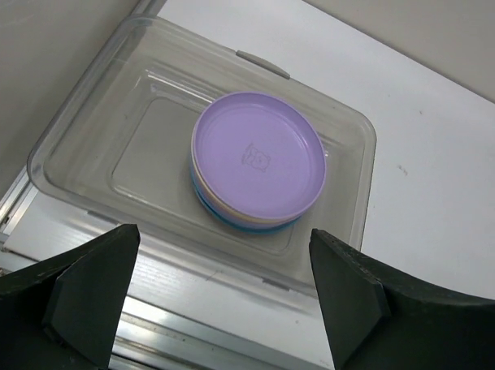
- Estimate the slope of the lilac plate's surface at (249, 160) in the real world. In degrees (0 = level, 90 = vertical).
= 6 degrees
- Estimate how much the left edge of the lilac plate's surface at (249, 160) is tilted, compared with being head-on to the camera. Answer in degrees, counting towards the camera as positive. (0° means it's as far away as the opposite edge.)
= 21
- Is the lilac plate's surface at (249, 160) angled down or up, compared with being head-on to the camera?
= Up
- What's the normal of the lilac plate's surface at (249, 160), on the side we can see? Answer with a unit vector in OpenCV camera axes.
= x=0.30, y=-0.45, z=-0.84
